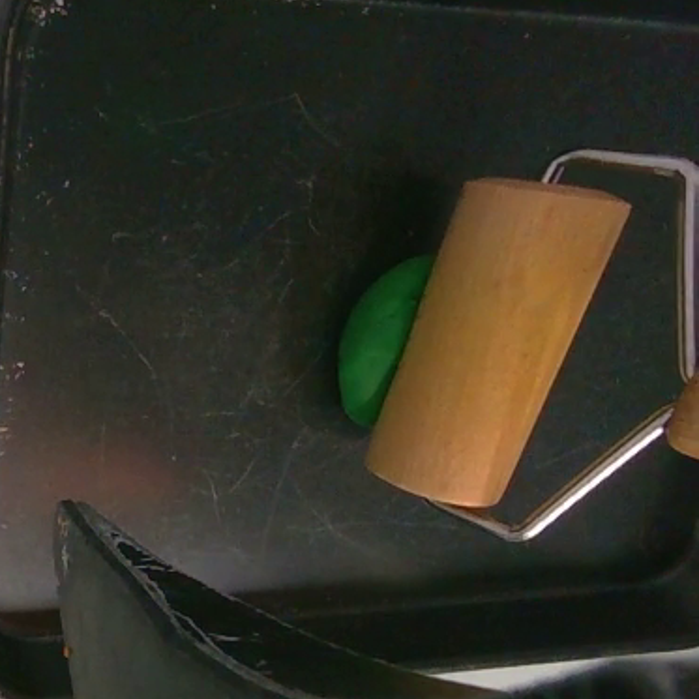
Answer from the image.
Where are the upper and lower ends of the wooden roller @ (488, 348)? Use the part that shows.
(550, 184) and (431, 498)
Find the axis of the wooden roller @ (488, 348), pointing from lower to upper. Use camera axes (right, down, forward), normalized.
x=0.25, y=-0.95, z=-0.19
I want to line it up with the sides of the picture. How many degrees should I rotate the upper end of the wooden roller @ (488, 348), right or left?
Turn it left by 21°
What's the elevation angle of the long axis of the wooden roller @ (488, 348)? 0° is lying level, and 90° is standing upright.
2°
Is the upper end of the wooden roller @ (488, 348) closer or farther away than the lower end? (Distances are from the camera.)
Closer
